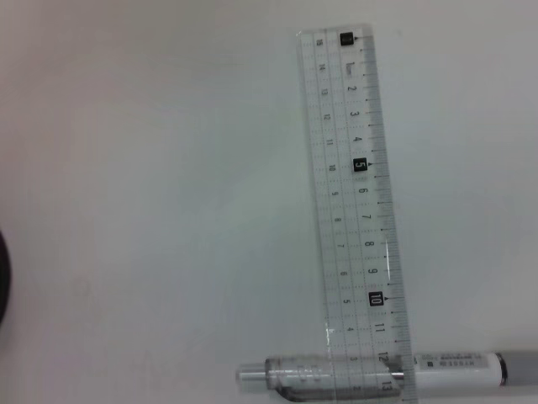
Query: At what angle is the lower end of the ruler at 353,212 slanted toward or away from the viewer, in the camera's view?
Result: 4° toward the viewer.
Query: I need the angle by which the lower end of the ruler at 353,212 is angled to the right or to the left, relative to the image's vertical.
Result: 6° to the right.
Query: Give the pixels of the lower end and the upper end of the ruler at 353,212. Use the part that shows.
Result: 374,403 and 333,27
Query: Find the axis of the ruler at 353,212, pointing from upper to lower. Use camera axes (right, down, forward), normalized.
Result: x=0.09, y=0.99, z=-0.10
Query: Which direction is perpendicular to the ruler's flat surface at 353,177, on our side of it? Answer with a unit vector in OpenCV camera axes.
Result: x=-0.02, y=-0.09, z=-1.00
